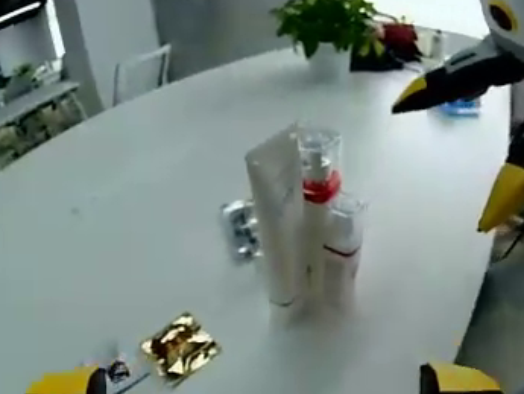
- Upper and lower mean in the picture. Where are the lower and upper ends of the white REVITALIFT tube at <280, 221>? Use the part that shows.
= <285, 316> and <274, 126>
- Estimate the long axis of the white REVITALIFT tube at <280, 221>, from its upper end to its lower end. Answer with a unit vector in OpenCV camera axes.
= (0.08, 0.86, 0.50)
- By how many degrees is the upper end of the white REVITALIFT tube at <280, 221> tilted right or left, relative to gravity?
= right by 1 degree
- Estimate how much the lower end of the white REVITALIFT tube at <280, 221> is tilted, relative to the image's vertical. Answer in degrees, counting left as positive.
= -3
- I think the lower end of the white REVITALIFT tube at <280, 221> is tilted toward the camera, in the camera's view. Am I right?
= no
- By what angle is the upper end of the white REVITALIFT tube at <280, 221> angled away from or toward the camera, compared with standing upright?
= away from the camera by 5 degrees
